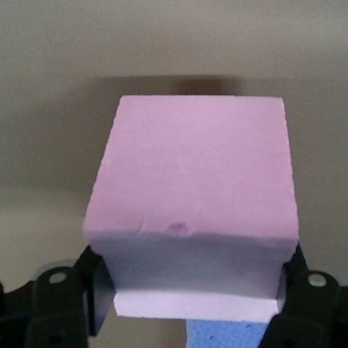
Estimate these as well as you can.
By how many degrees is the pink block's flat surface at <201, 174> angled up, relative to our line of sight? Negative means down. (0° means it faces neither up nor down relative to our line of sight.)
33
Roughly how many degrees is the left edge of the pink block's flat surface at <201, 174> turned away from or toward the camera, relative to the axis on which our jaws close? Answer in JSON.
{"direction": "toward", "degrees": 2}
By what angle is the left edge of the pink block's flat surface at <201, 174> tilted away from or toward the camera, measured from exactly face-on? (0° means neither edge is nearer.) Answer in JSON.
{"direction": "away", "degrees": 2}
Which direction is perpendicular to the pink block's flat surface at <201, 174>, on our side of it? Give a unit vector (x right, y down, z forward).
(-0.08, -0.55, -0.83)
